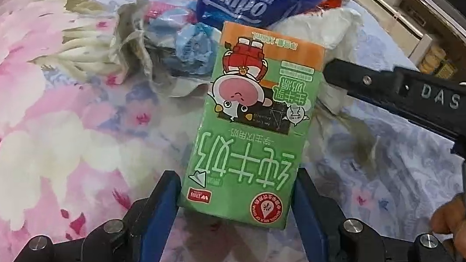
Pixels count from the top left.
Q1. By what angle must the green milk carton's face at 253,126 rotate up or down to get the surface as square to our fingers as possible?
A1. Turn it down by 24°.

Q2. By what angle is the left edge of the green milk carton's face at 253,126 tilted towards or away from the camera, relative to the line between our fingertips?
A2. Away by 4°.

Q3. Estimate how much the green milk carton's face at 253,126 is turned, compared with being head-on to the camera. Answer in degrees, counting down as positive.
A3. -5

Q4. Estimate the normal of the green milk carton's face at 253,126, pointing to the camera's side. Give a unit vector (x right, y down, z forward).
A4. (-0.05, -0.07, -1.00)

